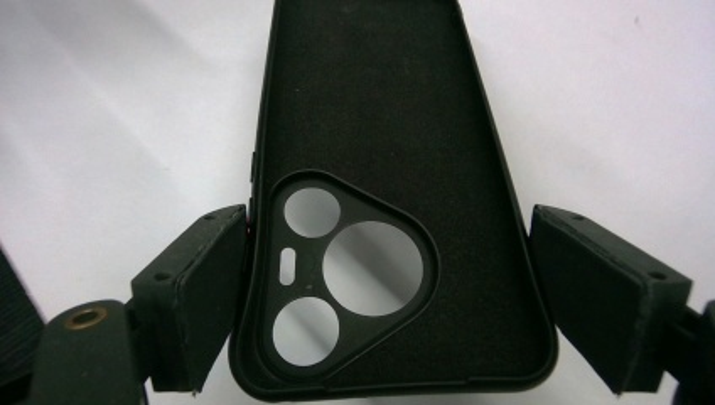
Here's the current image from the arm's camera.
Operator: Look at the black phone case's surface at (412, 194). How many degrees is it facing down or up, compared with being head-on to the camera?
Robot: up by 29°
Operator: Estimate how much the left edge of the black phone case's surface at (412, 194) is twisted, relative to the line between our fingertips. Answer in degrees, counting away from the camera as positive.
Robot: -1
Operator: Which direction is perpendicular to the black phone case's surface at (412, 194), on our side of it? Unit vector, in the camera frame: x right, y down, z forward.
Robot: [0.03, -0.46, -0.89]
